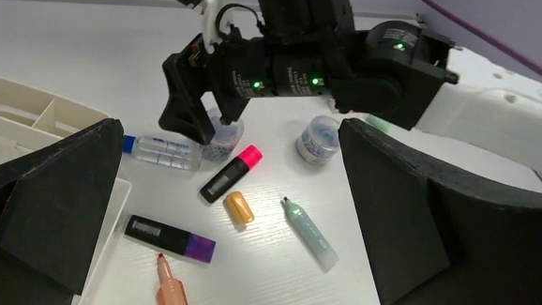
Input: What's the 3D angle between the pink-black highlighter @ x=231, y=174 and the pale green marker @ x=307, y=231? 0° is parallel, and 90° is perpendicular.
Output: 79 degrees
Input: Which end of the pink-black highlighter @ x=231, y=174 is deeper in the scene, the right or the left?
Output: Right
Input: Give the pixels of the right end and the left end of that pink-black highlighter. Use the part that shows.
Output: x=258, y=150 and x=204, y=198
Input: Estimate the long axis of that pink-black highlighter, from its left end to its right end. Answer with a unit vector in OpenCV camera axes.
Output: [0.63, -0.58, 0.51]
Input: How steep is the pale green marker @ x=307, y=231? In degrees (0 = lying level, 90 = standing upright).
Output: 2 degrees
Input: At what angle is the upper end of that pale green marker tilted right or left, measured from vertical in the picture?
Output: 37 degrees left
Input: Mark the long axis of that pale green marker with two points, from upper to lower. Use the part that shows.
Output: x=283, y=198 and x=333, y=266
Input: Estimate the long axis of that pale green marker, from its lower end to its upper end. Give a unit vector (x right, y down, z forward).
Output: [-0.60, -0.77, 0.23]
